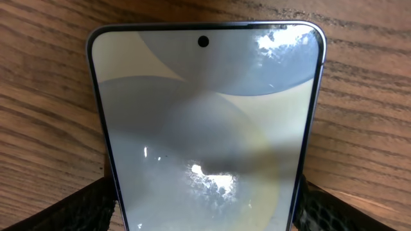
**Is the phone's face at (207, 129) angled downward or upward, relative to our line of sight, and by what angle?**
25 deg down

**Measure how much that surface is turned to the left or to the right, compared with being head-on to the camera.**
1 deg left

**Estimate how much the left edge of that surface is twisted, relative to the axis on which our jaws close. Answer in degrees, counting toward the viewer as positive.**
-1

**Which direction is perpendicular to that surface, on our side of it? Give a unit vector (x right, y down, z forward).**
[-0.02, 0.36, -0.93]

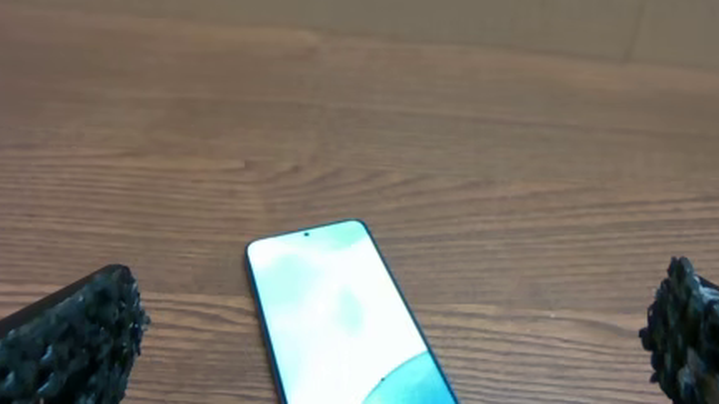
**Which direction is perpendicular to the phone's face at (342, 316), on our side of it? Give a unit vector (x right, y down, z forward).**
[0.07, -0.75, -0.66]

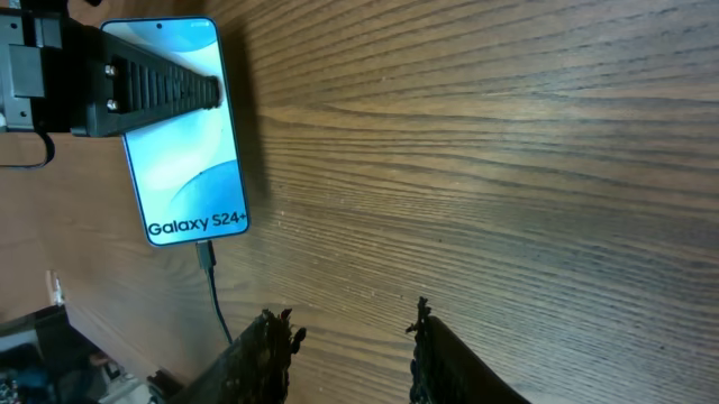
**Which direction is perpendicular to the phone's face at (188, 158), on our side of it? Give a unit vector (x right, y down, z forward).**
[0.27, 0.21, -0.94]

